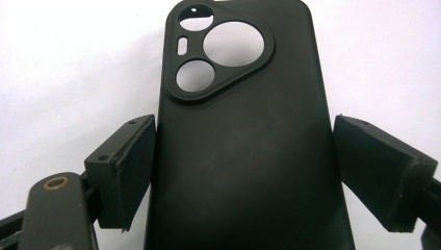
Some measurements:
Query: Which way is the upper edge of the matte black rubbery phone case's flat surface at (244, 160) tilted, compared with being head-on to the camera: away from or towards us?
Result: Away
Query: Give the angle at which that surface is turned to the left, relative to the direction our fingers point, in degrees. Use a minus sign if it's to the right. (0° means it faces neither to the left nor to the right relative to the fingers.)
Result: 6
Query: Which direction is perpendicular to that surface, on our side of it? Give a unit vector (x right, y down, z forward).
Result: x=-0.08, y=-0.32, z=-0.94
